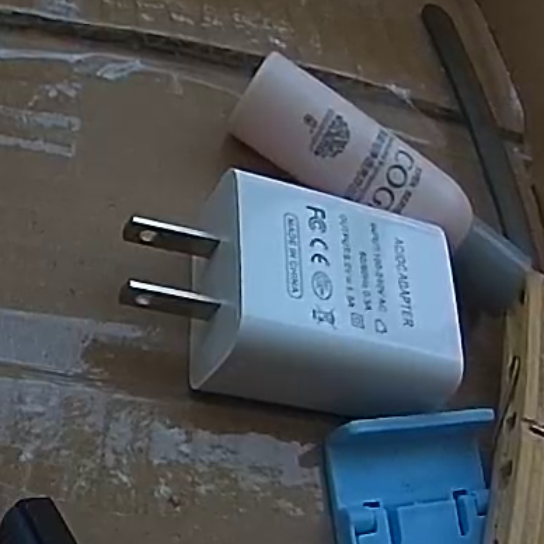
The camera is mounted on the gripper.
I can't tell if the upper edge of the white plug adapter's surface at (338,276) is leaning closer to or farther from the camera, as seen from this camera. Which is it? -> farther from the camera
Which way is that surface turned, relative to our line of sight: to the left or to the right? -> to the right
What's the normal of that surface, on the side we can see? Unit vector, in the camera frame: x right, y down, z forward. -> (0.42, -0.51, -0.75)
